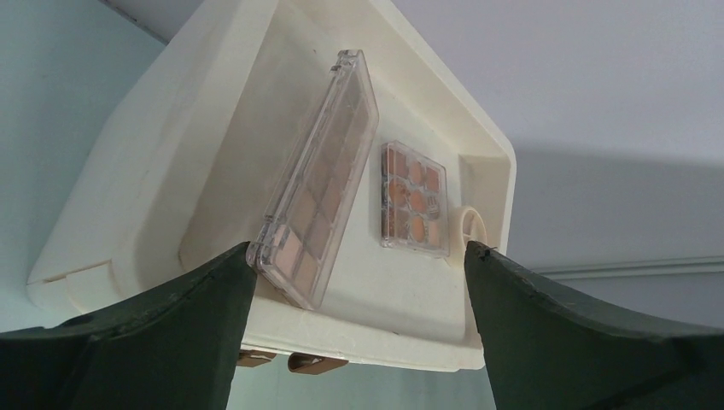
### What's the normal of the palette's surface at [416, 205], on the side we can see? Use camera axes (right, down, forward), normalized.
[0.68, -0.20, -0.70]

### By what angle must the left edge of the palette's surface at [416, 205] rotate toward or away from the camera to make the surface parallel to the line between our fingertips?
turn it away from the camera by 44 deg

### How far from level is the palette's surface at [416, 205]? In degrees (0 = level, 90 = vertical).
5 deg

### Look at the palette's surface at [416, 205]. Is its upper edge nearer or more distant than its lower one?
more distant

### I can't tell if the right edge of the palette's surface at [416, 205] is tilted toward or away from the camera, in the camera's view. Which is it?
away from the camera

